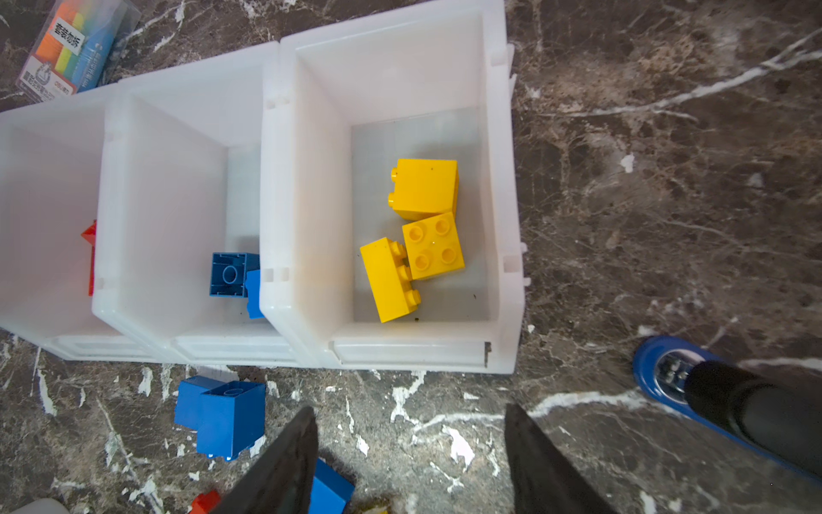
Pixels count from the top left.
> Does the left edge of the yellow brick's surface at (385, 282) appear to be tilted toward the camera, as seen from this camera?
Nope.
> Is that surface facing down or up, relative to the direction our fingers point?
Up.
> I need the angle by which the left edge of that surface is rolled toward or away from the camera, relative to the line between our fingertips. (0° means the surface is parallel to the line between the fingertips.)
14° away.
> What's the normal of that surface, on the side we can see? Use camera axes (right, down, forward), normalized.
(-0.22, -0.09, -0.97)
